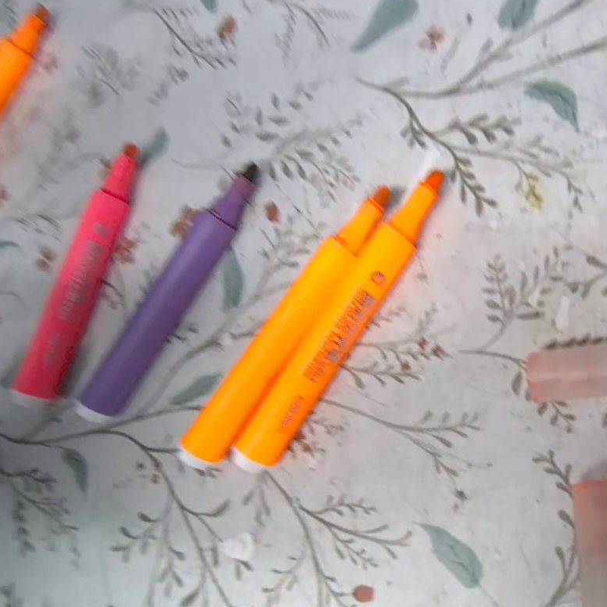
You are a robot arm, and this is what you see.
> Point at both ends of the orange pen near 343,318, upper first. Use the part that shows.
441,172 and 242,468
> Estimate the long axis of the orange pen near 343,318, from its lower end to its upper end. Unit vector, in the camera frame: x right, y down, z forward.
(0.57, -0.82, -0.09)
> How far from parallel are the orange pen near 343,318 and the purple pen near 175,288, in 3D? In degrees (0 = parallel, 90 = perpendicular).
1 degree
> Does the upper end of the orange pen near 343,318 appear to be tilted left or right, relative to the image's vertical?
right
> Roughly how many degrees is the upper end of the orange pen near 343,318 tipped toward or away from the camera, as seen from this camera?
toward the camera by 4 degrees
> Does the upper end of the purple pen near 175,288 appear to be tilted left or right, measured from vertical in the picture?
right
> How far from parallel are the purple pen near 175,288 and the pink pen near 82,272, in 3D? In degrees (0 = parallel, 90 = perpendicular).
17 degrees
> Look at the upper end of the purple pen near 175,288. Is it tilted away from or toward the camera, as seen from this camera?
toward the camera
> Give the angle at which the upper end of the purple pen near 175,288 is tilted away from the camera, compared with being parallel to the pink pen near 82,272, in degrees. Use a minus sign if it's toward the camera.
-14
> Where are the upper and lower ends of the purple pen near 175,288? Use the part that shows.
254,165 and 90,420
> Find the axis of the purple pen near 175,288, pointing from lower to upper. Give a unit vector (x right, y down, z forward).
(0.56, -0.82, -0.11)
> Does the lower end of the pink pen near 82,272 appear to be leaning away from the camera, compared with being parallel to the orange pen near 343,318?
no
